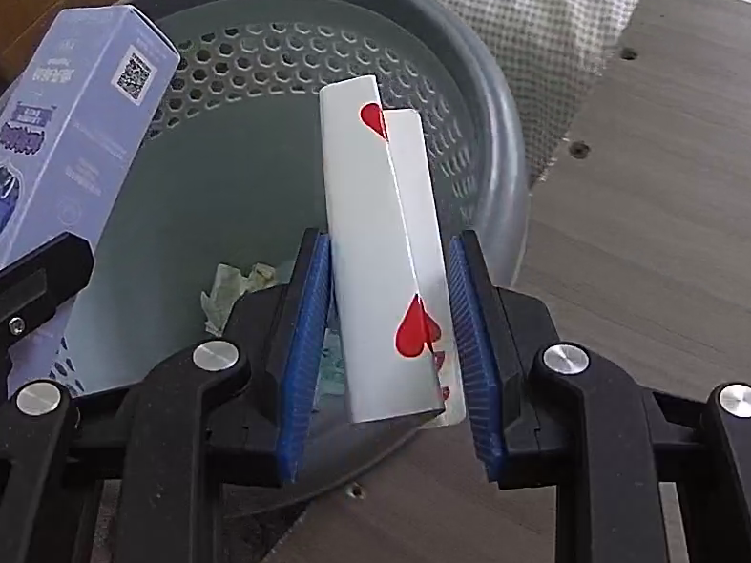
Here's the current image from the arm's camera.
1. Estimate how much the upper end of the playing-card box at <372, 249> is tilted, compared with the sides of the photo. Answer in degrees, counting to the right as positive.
-9
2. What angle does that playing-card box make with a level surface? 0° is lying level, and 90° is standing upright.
4°.
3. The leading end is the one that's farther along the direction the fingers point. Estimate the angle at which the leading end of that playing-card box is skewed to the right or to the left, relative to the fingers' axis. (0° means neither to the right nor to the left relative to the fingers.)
11° to the left.
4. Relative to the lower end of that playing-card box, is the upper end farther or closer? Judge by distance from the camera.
Farther.
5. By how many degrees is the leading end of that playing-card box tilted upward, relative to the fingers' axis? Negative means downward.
34
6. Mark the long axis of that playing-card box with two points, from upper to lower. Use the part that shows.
<347, 79> and <400, 418>
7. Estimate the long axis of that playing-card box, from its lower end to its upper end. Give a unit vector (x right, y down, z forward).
x=-0.14, y=-0.91, z=0.39
